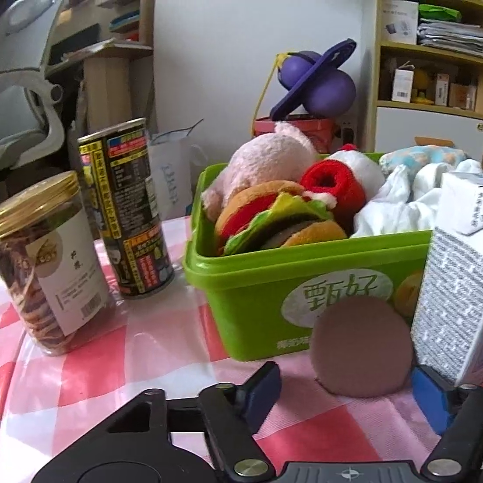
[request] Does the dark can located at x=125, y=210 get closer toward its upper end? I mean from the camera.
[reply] yes
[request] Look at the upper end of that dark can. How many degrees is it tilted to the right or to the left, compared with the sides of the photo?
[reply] 12° left
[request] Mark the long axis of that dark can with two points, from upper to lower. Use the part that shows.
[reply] x=111, y=125 and x=149, y=294
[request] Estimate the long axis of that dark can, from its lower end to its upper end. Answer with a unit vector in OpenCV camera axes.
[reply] (-0.13, -0.90, -0.42)
